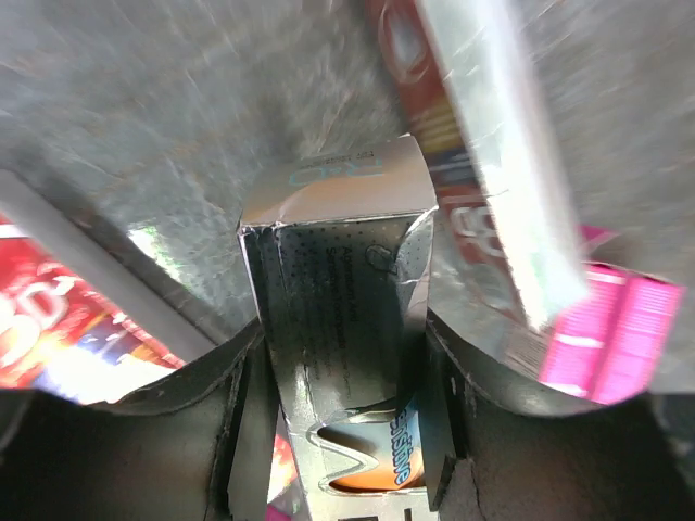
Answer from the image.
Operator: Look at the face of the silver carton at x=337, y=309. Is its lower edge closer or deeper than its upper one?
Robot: deeper
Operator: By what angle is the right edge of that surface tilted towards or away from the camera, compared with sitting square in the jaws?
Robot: 2° away
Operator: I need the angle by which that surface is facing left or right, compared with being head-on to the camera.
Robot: 1° right
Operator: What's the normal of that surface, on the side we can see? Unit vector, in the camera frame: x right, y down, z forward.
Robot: (0.03, 0.47, -0.88)
